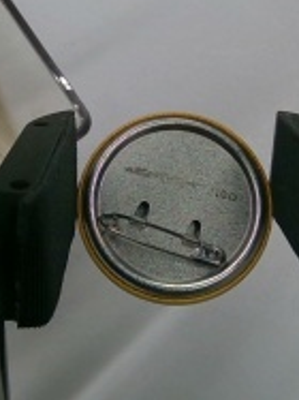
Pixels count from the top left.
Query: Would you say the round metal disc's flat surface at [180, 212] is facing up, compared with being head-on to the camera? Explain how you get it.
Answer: Normal (right, down, forward): x=0.00, y=-0.19, z=-0.98
Result: yes
